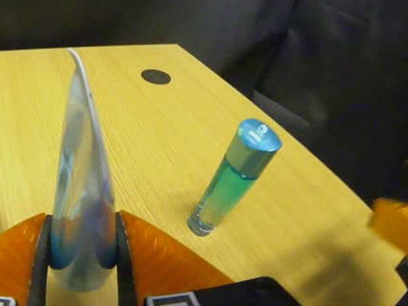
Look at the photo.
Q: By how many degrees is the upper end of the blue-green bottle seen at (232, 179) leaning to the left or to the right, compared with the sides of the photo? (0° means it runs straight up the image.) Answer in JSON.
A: {"direction": "right", "degrees": 33}
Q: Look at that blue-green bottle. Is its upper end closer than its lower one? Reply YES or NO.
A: YES
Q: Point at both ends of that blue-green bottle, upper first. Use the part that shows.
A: (265, 123) and (194, 233)
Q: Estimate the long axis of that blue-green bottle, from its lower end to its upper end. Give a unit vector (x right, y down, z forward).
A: x=0.27, y=-0.68, z=-0.68
